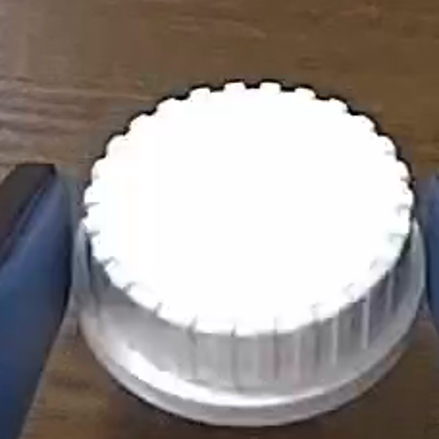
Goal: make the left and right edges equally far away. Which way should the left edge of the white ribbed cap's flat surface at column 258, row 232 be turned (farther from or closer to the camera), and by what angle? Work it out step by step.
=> Normal (right, down, forward): [-0.05, -0.62, -0.78]
Result: Turn it 3 deg closer to the camera.
